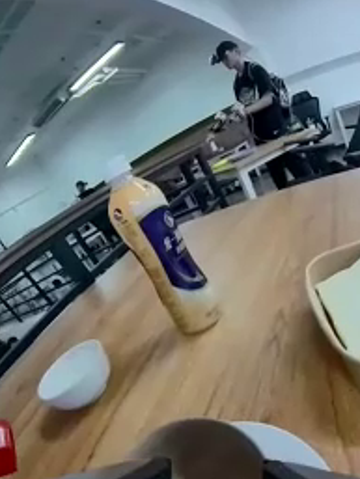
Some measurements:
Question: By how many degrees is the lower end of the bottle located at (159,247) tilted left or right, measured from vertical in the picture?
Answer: right by 29°

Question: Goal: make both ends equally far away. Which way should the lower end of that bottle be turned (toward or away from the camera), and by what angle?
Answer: turn it toward the camera by 12°

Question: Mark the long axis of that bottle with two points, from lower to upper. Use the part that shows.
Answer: (204,329) and (111,159)

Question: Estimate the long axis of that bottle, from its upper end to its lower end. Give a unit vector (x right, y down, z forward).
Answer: x=0.45, y=0.87, z=0.20

